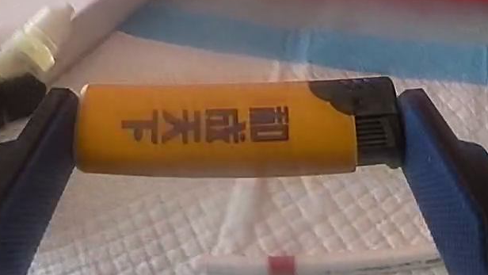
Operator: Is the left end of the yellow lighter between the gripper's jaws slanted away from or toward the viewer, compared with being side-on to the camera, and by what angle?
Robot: 3 degrees away from the viewer
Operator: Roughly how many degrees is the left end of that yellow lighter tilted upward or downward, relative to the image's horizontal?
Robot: 1 degree downward
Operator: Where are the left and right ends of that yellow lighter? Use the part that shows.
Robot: (75, 130) and (401, 124)
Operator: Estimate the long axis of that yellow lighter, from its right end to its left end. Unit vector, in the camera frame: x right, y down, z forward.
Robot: (-1.00, 0.02, 0.04)
